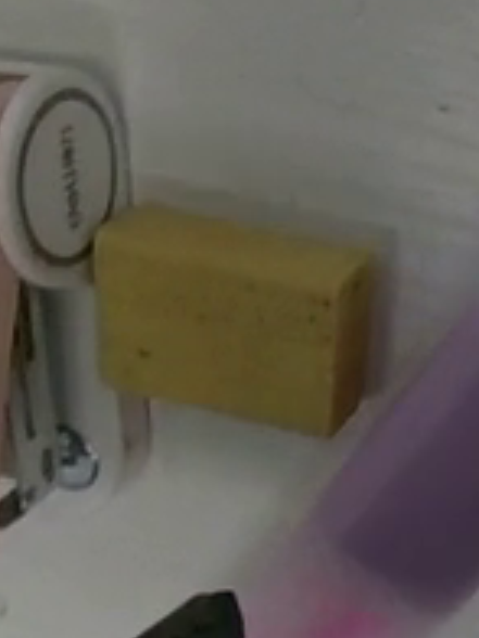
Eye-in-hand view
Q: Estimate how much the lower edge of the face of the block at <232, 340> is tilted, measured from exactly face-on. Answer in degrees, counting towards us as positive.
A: -22
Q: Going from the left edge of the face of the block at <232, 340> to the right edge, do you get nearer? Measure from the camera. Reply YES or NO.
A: YES
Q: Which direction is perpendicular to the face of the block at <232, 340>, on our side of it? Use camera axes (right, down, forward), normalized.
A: x=-0.42, y=0.33, z=-0.84
